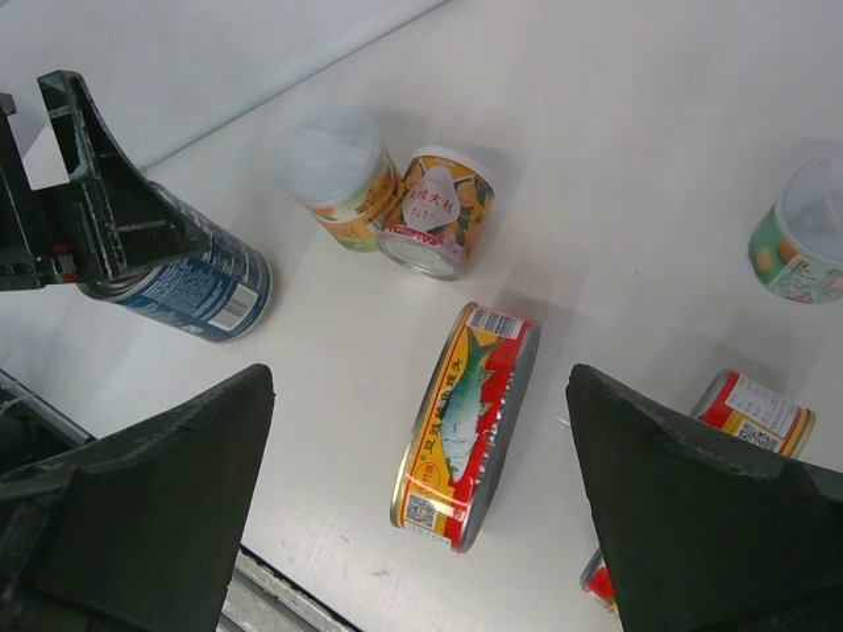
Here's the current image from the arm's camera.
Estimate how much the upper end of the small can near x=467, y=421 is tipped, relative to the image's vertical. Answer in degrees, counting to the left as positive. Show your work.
Ends: upper x=505, y=310; lower x=427, y=539
Result: -19
